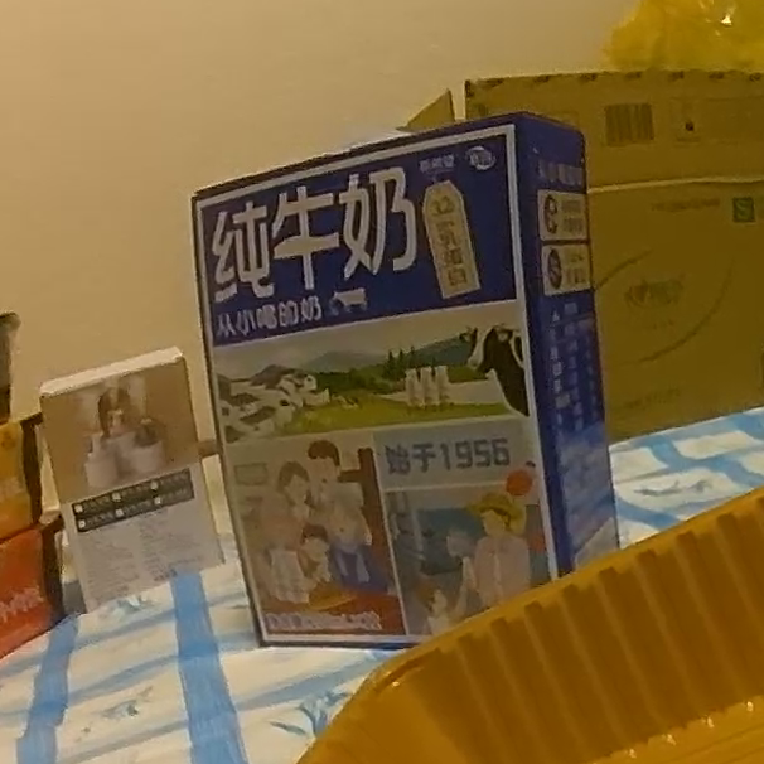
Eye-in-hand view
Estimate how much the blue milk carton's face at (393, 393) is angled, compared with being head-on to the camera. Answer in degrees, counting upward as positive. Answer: -10
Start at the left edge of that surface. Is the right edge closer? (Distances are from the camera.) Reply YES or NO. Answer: YES
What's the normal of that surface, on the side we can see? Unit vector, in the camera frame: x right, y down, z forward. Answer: (-0.51, 0.14, -0.85)
